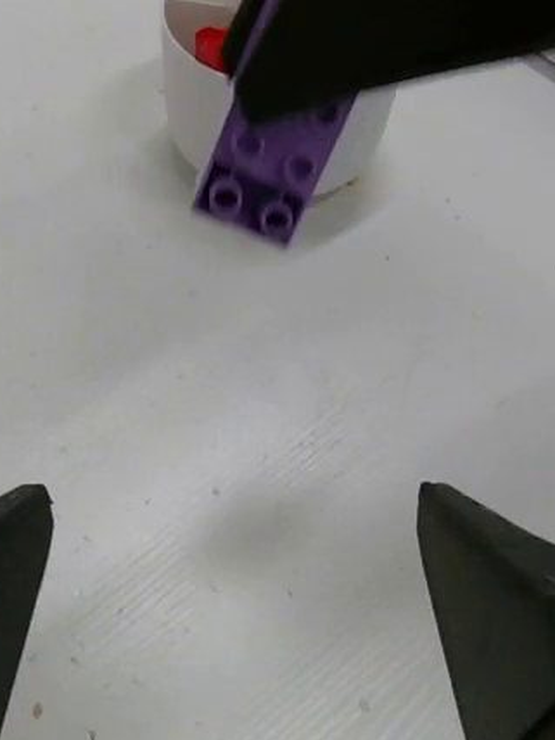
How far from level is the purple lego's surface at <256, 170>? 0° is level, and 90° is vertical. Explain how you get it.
Normal (right, down, forward): (-0.03, 0.45, -0.89)
Up: (0.10, -0.55, -0.83)
Result: 61 deg
